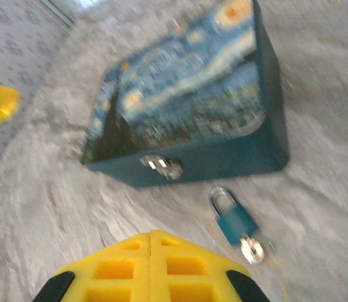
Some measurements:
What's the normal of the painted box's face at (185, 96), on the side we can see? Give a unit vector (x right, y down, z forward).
[-0.55, -0.40, -0.73]
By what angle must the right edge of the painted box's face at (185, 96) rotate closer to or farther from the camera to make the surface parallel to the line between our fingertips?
turn it 38 degrees farther from the camera
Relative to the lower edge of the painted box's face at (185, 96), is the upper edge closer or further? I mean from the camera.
further
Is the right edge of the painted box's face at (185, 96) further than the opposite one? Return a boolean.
false
